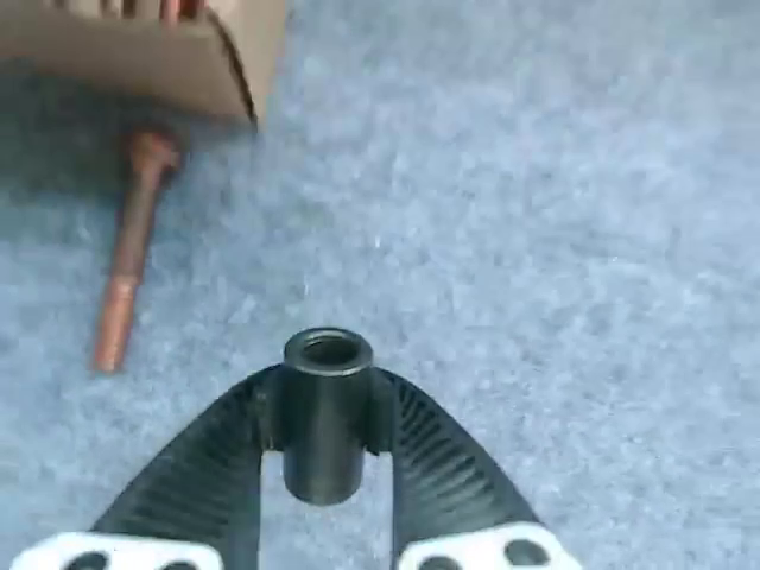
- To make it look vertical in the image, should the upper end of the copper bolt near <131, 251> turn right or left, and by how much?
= turn it 12° left
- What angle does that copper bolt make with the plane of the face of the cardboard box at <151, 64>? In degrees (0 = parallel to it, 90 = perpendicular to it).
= 80°
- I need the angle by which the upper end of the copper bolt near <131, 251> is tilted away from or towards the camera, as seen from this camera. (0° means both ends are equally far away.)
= 7° towards the camera
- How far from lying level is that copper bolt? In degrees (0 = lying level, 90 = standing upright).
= 2°
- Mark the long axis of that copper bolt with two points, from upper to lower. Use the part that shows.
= <156, 132> and <105, 372>
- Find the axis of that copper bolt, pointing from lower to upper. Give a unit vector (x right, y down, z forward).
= x=0.24, y=-0.97, z=-0.08
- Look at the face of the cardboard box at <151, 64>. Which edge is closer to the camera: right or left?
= the right edge
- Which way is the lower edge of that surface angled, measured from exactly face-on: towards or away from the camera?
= away from the camera
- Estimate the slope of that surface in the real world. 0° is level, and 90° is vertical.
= 81°
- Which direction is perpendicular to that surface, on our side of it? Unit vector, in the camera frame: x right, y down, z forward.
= x=-0.23, y=0.97, z=-0.10
